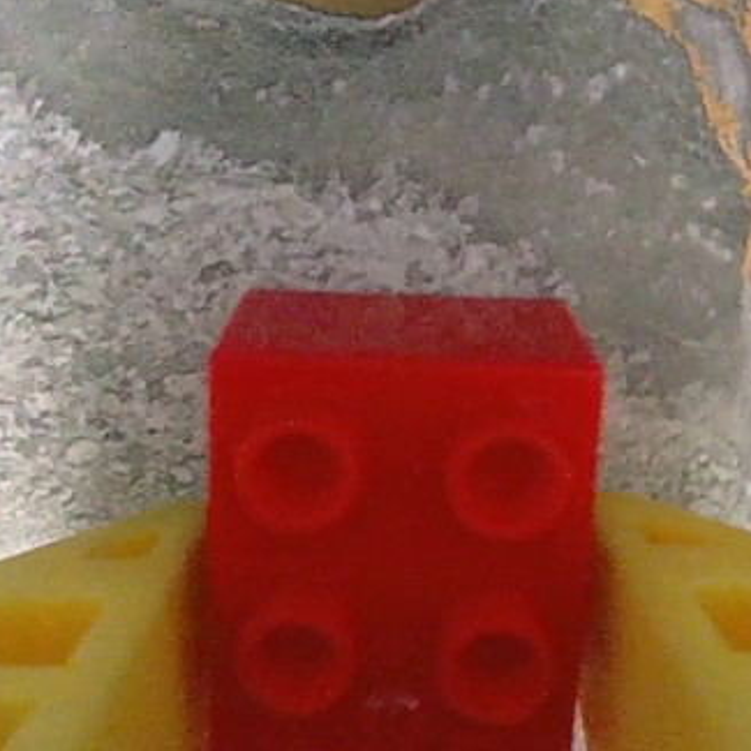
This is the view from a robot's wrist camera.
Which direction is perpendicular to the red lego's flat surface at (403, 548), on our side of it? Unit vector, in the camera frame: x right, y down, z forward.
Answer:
[-0.02, 0.33, -0.94]
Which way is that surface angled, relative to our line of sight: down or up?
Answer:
down
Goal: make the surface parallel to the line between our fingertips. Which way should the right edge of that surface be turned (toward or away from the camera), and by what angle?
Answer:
0°
